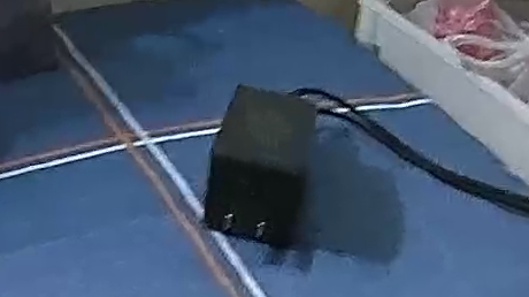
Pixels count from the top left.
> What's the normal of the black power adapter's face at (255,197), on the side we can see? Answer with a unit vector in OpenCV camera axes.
x=-0.11, y=0.49, z=-0.86
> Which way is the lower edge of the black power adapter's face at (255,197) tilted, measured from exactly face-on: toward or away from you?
away
